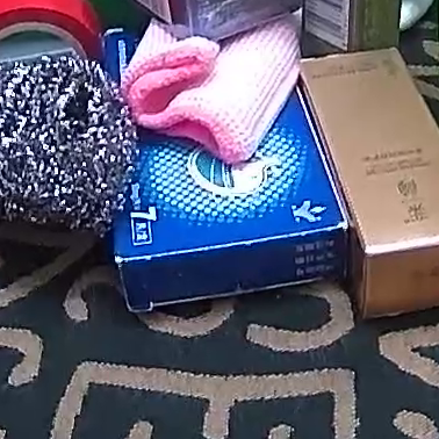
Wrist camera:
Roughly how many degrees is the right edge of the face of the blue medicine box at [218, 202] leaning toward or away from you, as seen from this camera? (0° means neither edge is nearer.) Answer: 5° toward.
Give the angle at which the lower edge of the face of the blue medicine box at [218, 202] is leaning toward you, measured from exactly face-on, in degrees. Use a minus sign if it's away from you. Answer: 46
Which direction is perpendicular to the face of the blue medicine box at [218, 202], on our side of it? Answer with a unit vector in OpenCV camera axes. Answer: x=-0.06, y=-0.70, z=-0.71
